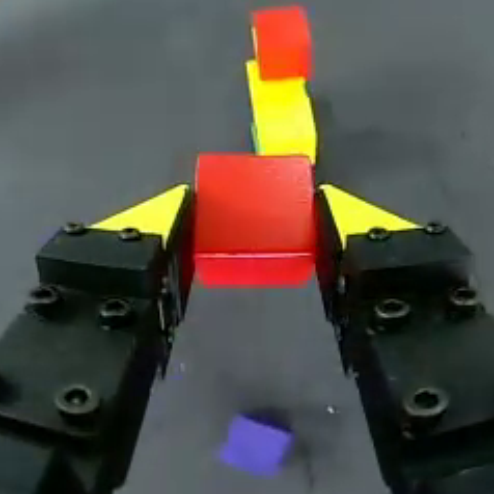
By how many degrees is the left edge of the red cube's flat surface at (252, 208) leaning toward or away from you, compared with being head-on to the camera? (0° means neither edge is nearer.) 2° away
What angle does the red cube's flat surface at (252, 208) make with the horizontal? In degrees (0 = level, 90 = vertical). 4°
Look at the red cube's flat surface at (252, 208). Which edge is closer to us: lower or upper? lower
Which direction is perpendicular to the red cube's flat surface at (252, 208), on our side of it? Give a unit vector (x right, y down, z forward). [-0.05, -0.30, -0.95]
